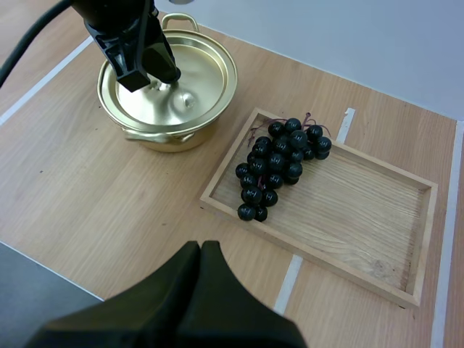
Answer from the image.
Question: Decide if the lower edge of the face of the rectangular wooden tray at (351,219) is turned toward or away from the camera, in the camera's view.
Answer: Toward.

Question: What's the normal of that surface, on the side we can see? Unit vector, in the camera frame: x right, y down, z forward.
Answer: [0.03, -0.46, -0.89]

